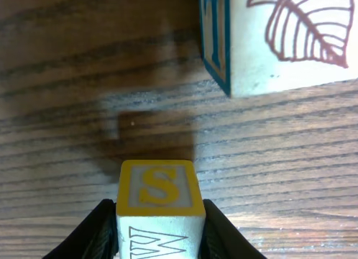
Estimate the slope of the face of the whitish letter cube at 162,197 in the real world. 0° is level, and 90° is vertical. 87°
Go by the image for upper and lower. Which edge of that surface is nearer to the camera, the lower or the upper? lower
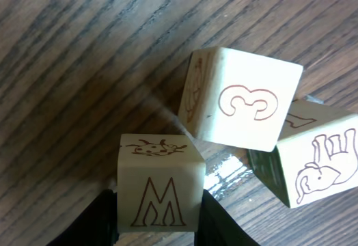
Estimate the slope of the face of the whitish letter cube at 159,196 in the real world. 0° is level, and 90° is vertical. 6°
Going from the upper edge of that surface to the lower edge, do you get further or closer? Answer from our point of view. further
